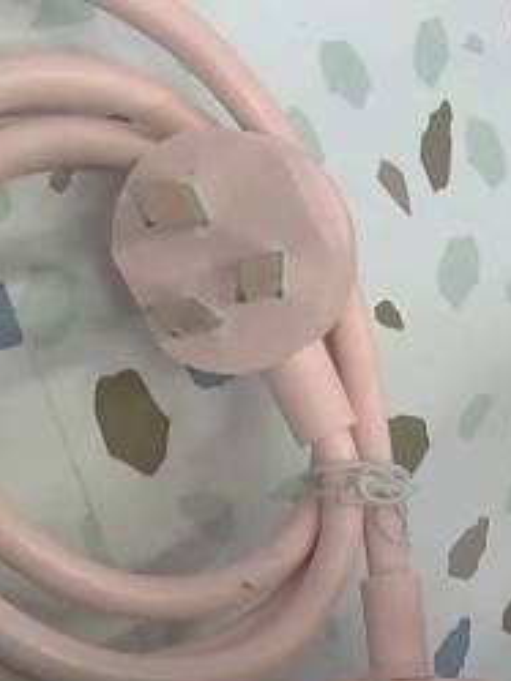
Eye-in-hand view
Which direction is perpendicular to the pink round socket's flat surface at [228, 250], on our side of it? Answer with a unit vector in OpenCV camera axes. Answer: x=-0.28, y=0.08, z=-0.96
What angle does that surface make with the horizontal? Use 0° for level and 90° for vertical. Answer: 61°.
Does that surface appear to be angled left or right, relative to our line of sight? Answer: Left.
